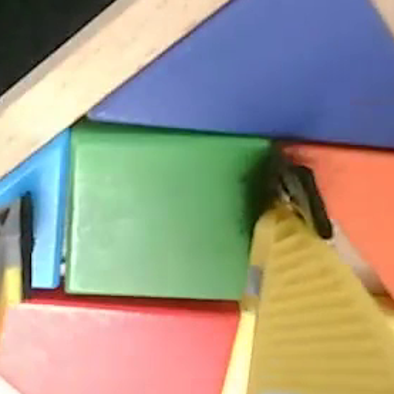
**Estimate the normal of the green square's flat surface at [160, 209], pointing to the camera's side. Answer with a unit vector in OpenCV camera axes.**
[0.18, 0.53, -0.83]

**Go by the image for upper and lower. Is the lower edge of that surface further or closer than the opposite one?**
further

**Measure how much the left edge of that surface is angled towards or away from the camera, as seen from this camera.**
9° towards

